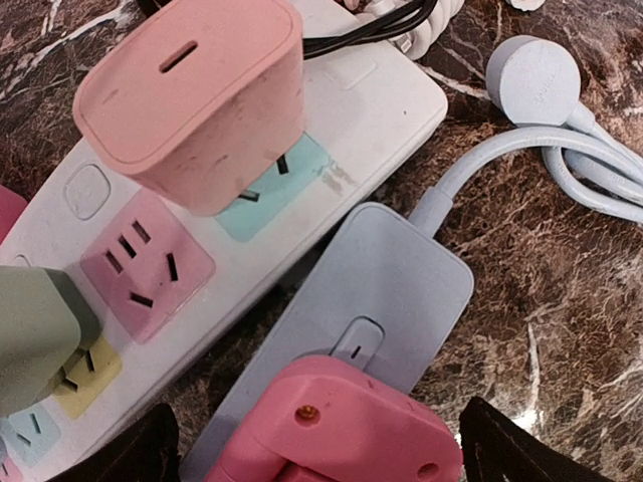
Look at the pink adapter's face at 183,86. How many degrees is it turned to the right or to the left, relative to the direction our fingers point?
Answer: 2 deg right.
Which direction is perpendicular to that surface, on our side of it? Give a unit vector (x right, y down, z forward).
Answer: x=0.04, y=-0.07, z=-1.00
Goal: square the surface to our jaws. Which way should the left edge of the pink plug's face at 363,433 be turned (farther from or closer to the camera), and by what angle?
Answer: Turn it 1 deg farther from the camera.
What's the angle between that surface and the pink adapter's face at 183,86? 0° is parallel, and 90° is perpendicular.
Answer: 1 deg.
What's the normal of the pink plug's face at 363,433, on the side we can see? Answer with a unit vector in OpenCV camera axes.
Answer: x=0.03, y=-0.08, z=-1.00
